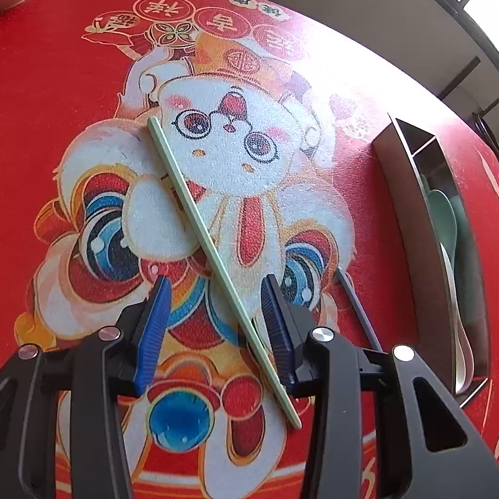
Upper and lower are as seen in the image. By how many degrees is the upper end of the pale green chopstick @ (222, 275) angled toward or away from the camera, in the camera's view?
Away by 5°.
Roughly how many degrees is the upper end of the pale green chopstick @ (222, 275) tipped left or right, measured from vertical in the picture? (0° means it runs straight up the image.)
Left by 26°.
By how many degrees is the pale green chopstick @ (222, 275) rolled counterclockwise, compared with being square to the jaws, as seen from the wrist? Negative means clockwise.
29
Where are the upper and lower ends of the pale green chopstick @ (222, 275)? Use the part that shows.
(150, 117) and (298, 428)
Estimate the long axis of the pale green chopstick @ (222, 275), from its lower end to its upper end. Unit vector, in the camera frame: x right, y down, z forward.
(-0.45, -0.89, 0.10)
